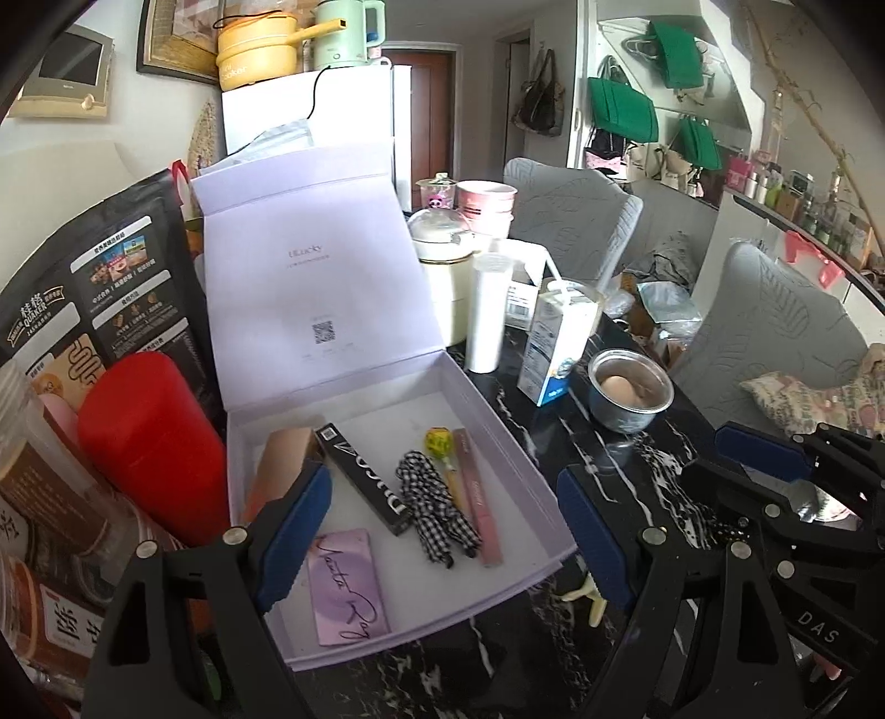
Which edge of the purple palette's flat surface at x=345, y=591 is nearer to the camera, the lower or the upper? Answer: The lower edge.
